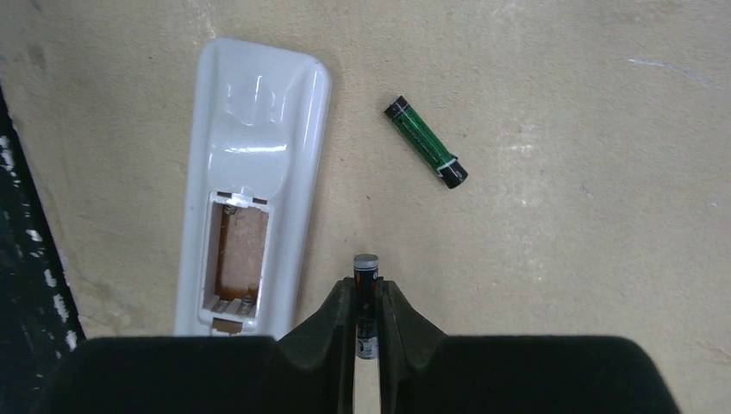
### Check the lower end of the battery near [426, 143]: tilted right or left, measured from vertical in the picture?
Right.

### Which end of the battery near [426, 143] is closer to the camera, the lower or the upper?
The upper end.

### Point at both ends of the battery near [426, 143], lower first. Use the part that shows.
[460, 184] and [392, 102]

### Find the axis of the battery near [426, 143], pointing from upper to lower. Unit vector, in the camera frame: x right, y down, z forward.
[0.66, 0.73, 0.16]

